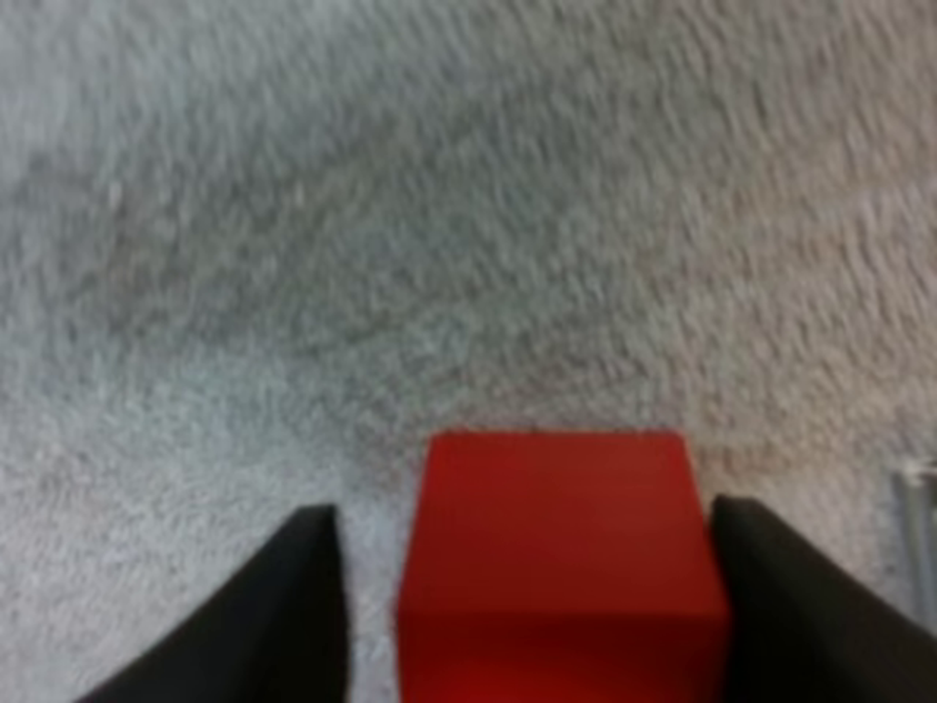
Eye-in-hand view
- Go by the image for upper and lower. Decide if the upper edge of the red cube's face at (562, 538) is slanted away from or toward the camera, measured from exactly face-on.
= Away from the camera
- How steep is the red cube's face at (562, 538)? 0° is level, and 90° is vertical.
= 90 deg
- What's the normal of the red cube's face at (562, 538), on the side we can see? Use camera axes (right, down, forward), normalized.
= x=0.00, y=-0.90, z=-0.43
